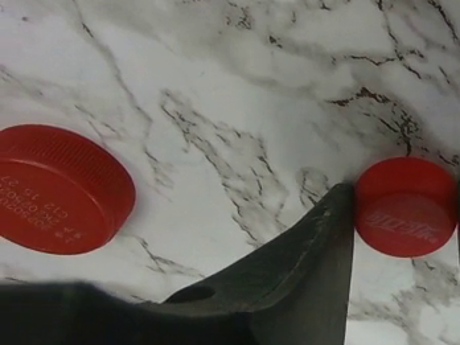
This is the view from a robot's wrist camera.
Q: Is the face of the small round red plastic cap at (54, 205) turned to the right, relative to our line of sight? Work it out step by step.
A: Normal (right, down, forward): x=-0.28, y=0.61, z=-0.74
Result: no
